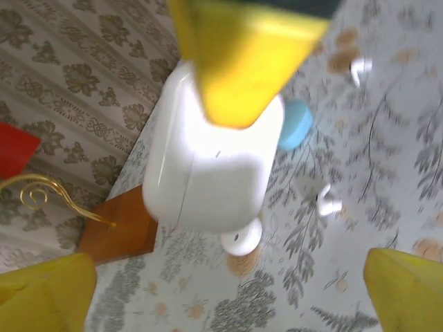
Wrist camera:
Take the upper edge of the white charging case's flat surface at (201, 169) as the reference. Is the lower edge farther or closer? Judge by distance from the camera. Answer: farther
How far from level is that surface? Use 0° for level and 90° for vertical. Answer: 64°
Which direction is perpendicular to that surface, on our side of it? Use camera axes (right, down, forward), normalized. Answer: [0.16, 0.14, -0.98]
